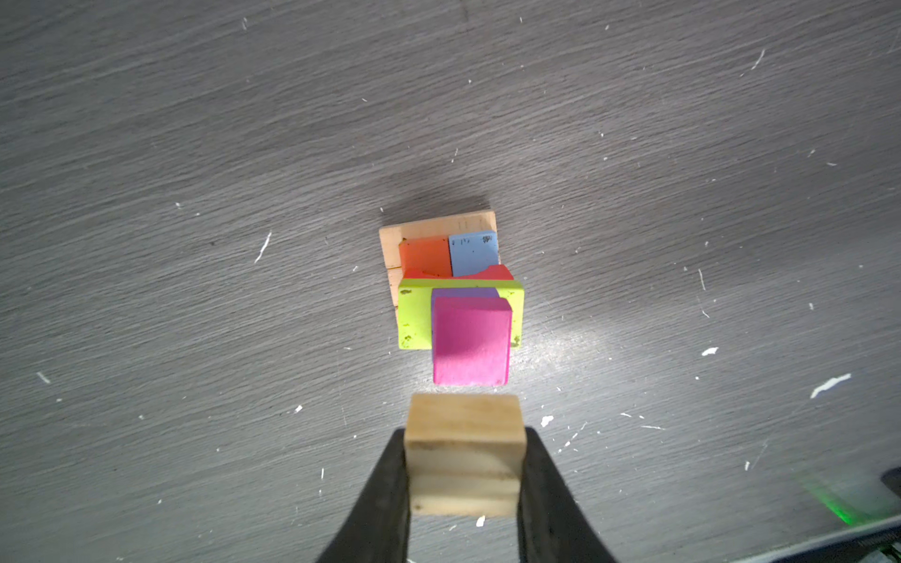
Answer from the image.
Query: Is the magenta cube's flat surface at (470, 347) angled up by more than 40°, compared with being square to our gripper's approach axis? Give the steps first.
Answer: Normal (right, down, forward): x=0.02, y=0.23, z=-0.97
Fingers: x=0.01, y=-0.48, z=0.88
Result: nope
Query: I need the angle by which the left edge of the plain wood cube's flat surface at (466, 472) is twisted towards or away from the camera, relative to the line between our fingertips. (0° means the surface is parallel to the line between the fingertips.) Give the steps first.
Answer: Normal (right, down, forward): x=-0.07, y=0.35, z=-0.94
Line between the fingertips: x=1.00, y=0.00, z=-0.02
Result: 3° away from the camera
